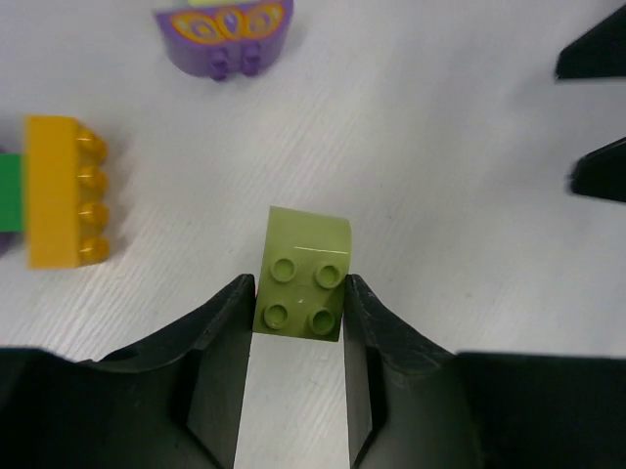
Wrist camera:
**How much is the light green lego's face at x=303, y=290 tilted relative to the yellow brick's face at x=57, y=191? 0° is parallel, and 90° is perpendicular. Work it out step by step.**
Normal (right, down, forward): [0.14, 0.00, -0.99]
Other normal: [0.25, 0.01, -0.97]
Result: 6 degrees

